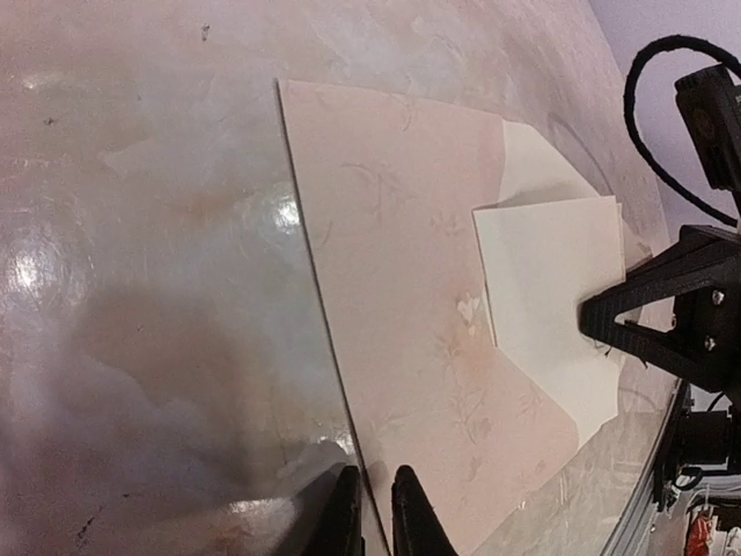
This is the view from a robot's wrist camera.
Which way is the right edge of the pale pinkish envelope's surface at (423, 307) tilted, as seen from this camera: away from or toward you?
away from me

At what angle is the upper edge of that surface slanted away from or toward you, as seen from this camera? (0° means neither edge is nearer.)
away from me by 7 deg

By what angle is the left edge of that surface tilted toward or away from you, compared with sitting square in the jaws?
toward me by 39 deg

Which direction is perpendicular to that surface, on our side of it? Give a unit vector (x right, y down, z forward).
[0.62, -0.14, -0.77]

